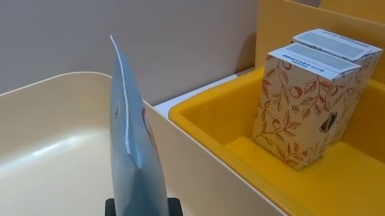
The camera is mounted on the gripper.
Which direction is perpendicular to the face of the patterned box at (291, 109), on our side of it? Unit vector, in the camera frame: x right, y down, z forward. (-0.77, 0.34, -0.54)
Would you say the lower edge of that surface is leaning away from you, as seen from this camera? Yes
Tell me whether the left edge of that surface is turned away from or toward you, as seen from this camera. Away from me
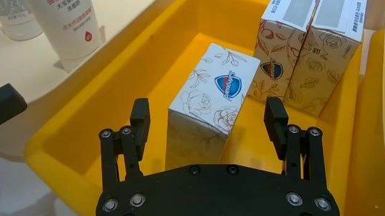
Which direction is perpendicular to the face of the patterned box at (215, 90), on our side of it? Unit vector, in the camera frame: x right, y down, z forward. (0.06, -0.55, -0.83)
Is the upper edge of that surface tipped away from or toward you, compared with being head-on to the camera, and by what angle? Away from me by 37 deg
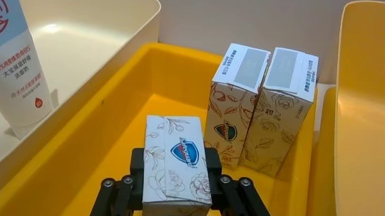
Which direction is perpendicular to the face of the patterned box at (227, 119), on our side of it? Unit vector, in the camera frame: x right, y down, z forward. (-0.37, 0.62, -0.69)
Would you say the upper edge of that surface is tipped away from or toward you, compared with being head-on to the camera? Toward me
